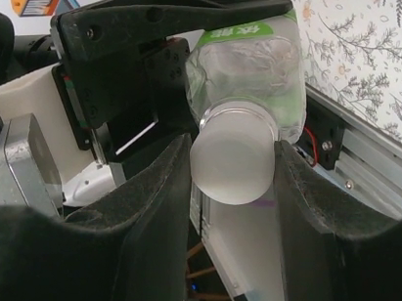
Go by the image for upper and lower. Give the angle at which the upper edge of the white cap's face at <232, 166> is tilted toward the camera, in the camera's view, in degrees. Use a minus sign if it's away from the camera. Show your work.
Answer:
Normal (right, down, forward): (-0.13, 0.47, -0.87)
Result: 30
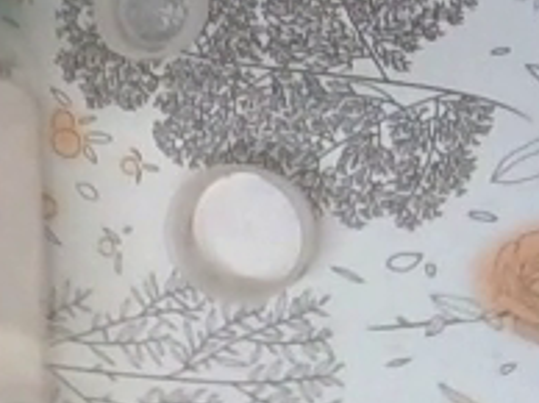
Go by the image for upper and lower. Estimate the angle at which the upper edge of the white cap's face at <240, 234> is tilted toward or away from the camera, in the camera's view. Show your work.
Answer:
Normal (right, down, forward): (-0.42, 0.10, -0.90)
Result: Toward the camera by 8 degrees
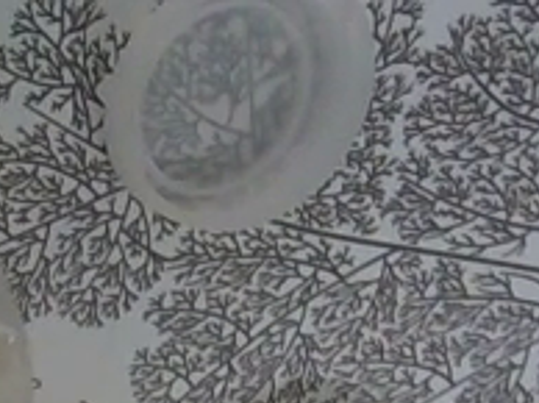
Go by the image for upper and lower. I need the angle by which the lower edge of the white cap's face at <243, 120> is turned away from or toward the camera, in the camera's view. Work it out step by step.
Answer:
Normal (right, down, forward): (0.46, 0.15, -0.88)
Result: Away from the camera by 6 degrees
